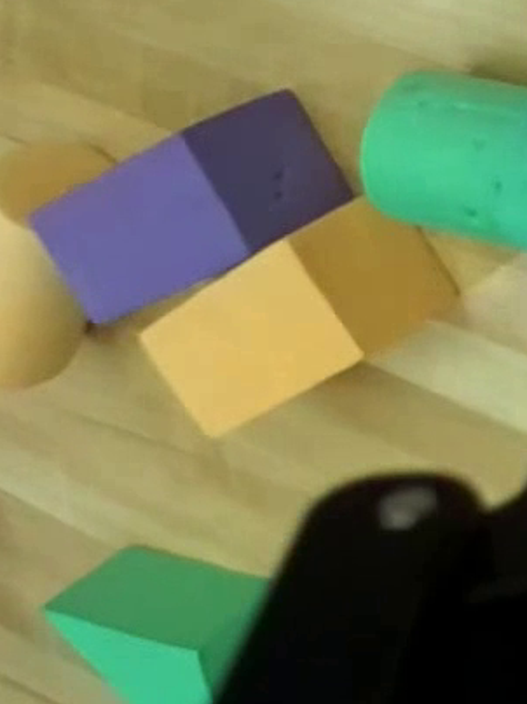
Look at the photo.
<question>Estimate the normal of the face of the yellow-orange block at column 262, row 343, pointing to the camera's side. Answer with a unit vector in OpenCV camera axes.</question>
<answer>x=-0.66, y=0.47, z=-0.59</answer>
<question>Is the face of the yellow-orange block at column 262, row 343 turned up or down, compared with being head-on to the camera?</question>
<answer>Down.</answer>
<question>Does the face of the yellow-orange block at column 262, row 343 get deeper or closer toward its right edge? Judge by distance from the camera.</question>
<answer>Closer.</answer>
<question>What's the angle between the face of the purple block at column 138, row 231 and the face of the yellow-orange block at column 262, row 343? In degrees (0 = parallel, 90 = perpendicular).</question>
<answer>6°.</answer>
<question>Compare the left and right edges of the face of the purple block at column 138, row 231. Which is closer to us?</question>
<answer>Right.</answer>
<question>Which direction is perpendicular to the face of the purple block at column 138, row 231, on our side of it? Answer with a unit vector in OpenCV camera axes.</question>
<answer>x=-0.70, y=0.38, z=-0.60</answer>
